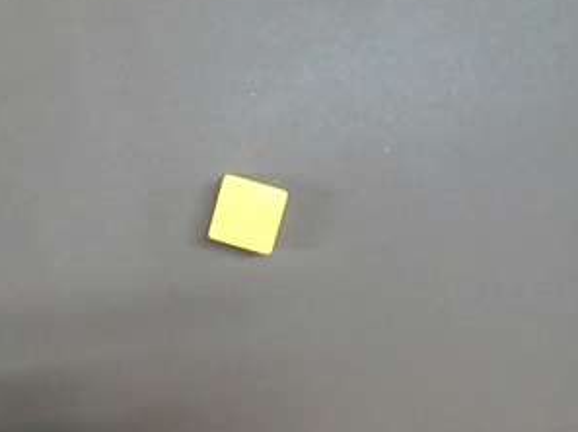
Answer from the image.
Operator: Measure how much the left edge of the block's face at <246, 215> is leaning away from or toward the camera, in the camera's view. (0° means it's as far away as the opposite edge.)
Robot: away by 5°
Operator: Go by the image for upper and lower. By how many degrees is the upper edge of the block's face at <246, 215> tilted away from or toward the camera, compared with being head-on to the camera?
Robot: away by 2°
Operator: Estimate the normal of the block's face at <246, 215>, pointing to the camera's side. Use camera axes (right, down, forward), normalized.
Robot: (-0.03, -0.04, -1.00)
